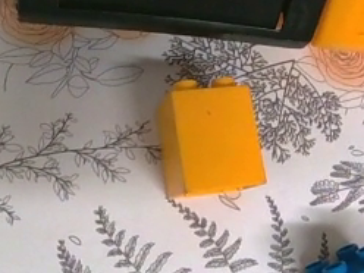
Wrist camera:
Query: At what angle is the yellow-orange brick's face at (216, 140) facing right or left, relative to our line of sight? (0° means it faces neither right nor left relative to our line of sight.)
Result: Right by 17°.
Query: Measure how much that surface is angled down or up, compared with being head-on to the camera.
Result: Up by 10°.
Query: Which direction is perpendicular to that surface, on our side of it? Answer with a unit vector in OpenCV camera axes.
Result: x=0.24, y=-0.17, z=-0.96
